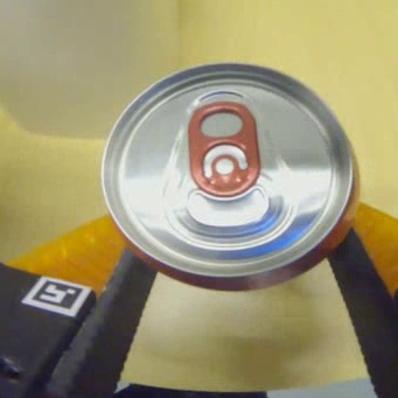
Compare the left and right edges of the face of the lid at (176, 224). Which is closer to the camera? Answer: right
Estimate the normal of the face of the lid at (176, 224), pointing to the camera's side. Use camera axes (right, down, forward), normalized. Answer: x=-0.20, y=0.00, z=-0.98
